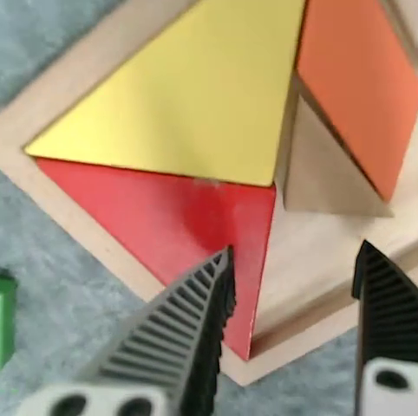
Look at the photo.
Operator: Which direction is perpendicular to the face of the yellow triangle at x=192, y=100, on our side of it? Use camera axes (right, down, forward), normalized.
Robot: [-0.16, 0.49, -0.86]
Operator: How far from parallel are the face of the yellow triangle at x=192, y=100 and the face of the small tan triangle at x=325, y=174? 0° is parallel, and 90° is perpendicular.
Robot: 3 degrees
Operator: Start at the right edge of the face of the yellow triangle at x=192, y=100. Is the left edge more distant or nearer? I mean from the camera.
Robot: more distant
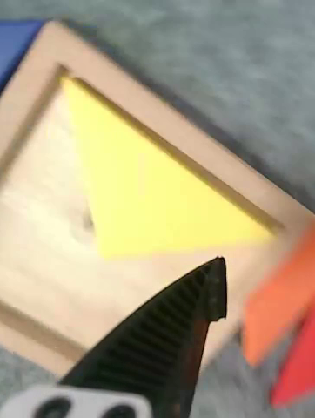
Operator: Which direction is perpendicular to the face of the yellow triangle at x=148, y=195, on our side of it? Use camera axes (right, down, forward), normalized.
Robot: [-0.17, 0.33, -0.93]
